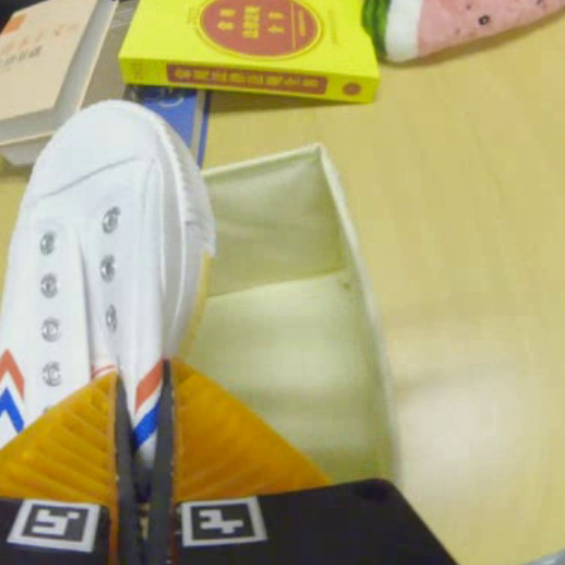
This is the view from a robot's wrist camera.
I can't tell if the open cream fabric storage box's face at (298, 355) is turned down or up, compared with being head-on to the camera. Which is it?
Up

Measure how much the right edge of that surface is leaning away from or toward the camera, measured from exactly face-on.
Toward the camera by 7°

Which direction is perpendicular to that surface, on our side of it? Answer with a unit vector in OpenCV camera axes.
[-0.16, -0.32, -0.93]

